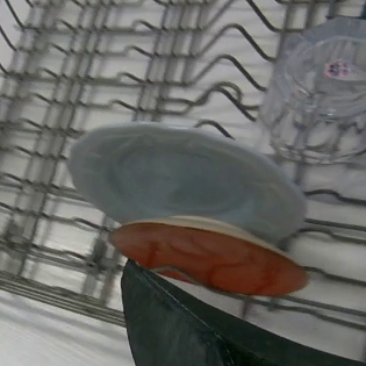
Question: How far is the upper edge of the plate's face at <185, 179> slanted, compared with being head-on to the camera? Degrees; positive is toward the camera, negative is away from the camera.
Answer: 57

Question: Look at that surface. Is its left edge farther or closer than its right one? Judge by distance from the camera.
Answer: Farther.

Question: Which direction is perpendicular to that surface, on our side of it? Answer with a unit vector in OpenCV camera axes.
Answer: [-0.26, 0.82, -0.51]

